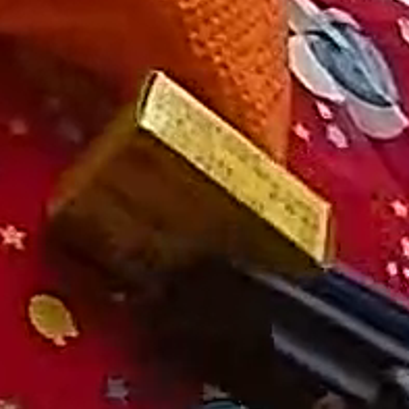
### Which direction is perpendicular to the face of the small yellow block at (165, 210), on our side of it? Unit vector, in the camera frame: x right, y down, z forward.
(-0.13, 0.62, -0.77)

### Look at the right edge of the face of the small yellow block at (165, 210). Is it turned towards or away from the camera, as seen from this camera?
Towards.

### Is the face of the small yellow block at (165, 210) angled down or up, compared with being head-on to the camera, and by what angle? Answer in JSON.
{"direction": "down", "degrees": 39}

